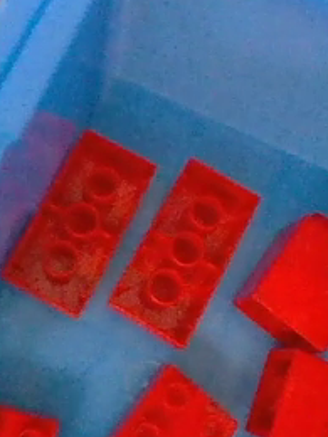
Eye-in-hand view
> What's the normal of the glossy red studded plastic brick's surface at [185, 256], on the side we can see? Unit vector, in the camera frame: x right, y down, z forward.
x=0.22, y=-0.06, z=-0.97
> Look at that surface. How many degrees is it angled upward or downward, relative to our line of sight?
upward by 1 degree
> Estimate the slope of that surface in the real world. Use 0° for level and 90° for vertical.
8 degrees
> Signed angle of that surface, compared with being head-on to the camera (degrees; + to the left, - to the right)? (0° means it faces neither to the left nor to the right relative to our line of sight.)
-15
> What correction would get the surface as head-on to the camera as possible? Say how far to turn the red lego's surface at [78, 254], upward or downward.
turn it downward by 5 degrees
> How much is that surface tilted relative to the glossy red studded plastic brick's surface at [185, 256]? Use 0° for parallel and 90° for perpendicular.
4 degrees
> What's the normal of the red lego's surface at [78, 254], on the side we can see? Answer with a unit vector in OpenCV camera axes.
x=0.21, y=-0.14, z=-0.97
